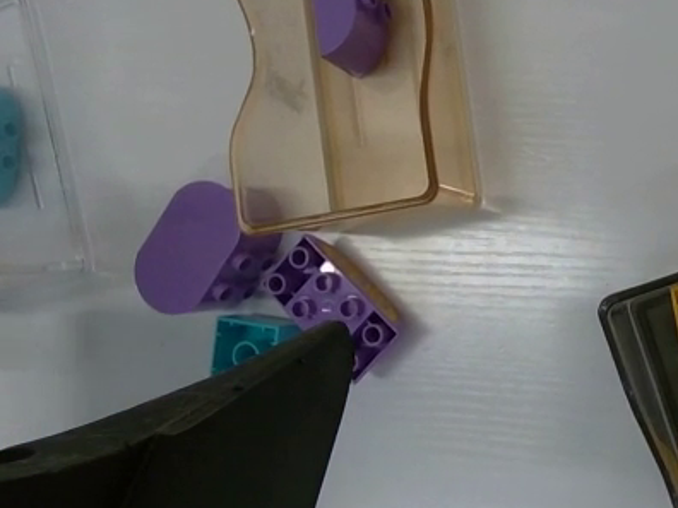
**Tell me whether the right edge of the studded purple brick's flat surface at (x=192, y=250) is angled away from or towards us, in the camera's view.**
towards

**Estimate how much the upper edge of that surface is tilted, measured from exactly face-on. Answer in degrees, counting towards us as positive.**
-2

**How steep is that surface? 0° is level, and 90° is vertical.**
0°

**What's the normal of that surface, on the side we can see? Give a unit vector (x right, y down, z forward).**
(-0.47, -0.02, -0.88)

